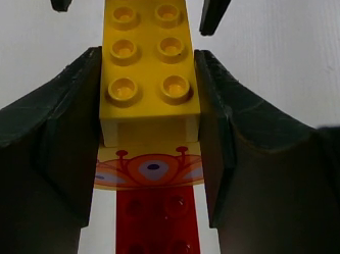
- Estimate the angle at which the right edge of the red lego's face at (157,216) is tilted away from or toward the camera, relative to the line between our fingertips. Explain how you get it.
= Normal (right, down, forward): (-0.01, -0.43, -0.90)
Line between the fingertips: (1.00, -0.01, 0.01)
Result: Toward the camera by 1 degree
